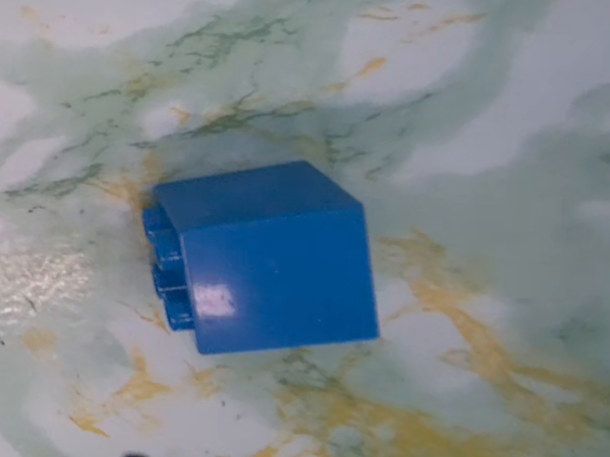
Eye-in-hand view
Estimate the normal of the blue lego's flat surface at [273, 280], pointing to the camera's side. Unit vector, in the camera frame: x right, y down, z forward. (0.32, 0.34, -0.88)
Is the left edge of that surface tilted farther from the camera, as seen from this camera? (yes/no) no
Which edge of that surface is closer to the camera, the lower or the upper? upper
